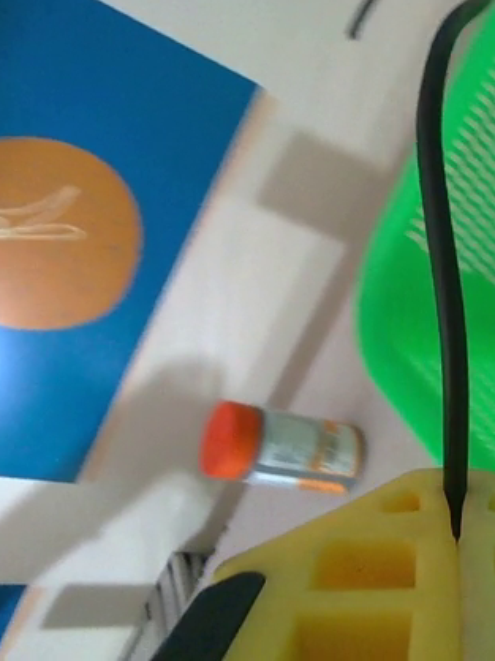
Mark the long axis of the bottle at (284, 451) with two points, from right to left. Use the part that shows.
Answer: (362, 462) and (203, 440)
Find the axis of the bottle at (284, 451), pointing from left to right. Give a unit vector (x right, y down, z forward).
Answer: [0.90, 0.25, 0.35]
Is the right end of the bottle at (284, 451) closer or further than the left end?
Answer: further
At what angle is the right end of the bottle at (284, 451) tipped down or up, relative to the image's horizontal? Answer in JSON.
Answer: {"direction": "down", "degrees": 8}
